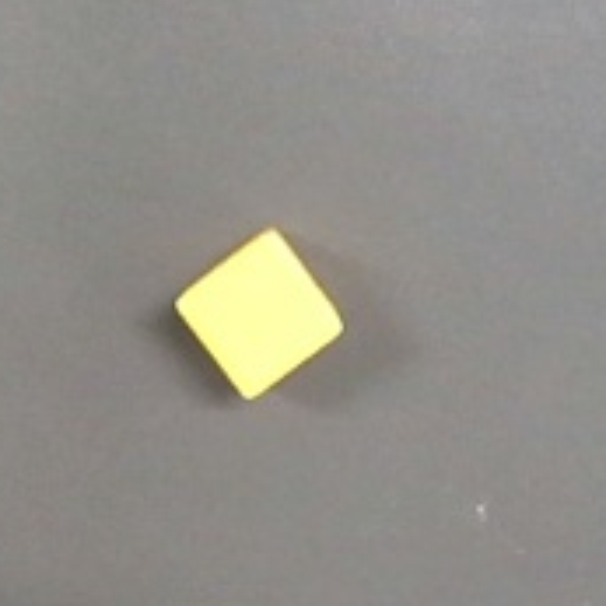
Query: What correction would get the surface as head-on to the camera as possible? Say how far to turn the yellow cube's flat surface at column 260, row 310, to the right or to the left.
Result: turn it 2 deg left
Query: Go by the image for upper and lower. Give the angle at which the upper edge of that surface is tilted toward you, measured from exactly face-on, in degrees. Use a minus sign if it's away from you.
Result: 1
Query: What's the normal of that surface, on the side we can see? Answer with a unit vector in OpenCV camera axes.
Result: [0.07, 0.02, -1.00]
